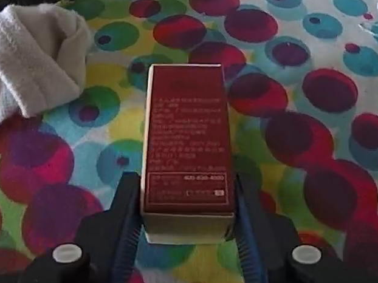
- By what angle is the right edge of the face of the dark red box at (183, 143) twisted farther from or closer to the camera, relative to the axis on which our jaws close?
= closer by 2 degrees
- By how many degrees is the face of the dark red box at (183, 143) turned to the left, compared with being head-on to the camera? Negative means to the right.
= 2
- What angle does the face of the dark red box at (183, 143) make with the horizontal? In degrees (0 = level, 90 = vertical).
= 2 degrees
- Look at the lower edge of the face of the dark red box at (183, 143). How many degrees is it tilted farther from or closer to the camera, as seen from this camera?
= closer by 30 degrees
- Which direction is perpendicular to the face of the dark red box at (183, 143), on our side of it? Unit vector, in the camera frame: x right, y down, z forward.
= x=-0.02, y=-0.51, z=-0.86
